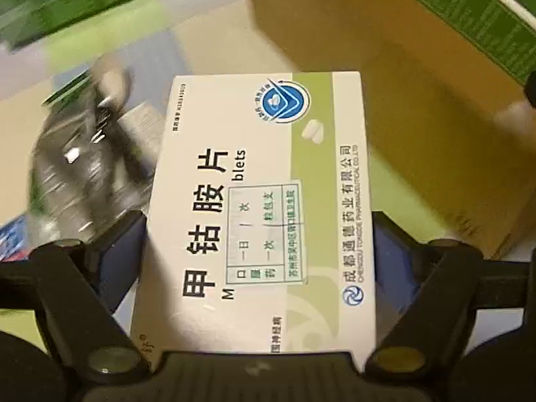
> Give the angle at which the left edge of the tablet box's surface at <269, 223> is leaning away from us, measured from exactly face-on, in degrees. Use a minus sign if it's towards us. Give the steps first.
Normal (right, down, forward): [-0.07, -0.41, -0.91]
Result: 4
